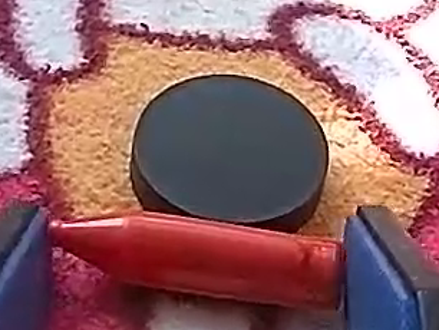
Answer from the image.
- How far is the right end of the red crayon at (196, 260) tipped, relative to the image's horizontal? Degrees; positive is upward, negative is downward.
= -9
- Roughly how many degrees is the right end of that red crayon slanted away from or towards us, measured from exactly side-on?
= 0°
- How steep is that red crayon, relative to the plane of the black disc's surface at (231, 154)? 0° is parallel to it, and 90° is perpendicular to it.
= 1°
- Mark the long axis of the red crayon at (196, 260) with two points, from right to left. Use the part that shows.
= (341, 280) and (51, 236)
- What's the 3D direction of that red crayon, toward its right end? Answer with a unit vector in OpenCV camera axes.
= x=0.99, y=0.15, z=0.00
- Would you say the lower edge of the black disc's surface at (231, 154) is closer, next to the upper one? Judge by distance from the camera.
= yep
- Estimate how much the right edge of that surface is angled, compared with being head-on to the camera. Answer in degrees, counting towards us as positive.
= -6
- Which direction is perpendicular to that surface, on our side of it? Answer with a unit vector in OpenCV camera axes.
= x=0.07, y=-0.65, z=-0.76
